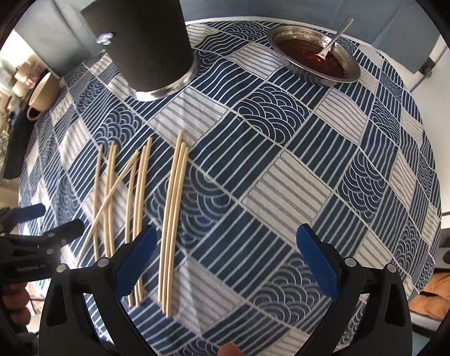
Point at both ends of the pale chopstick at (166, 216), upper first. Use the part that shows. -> (181, 131) and (160, 302)
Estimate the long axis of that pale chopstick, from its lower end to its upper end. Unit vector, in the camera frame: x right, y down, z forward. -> [0.11, -0.97, 0.21]
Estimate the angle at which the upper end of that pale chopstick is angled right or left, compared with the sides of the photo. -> 7° right
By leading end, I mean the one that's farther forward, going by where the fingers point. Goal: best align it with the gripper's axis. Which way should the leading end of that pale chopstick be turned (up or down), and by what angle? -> Turn it 63° down
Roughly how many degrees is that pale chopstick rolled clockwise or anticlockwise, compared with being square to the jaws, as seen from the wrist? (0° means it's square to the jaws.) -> 7° clockwise
